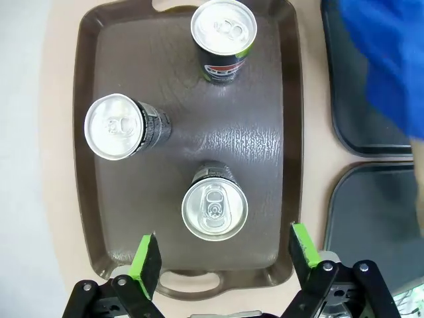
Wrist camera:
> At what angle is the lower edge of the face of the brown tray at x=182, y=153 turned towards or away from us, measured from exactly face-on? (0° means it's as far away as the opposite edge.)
5 degrees away from us
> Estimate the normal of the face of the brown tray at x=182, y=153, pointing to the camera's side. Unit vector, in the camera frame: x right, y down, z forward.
[-0.02, 0.12, -0.99]
